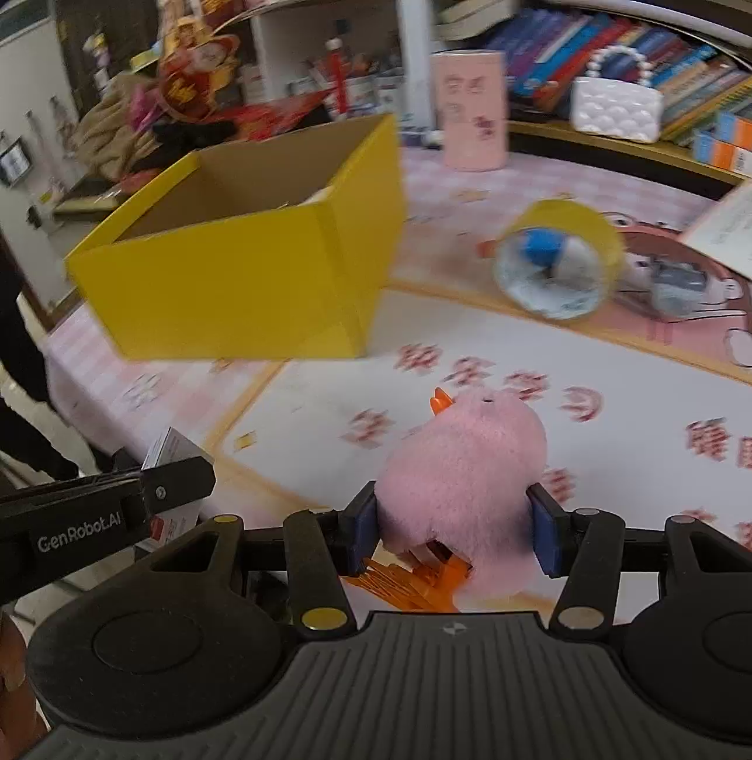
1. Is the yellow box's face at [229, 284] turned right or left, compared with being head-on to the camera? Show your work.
Normal (right, down, forward): [-0.17, 0.75, -0.64]
Result: left
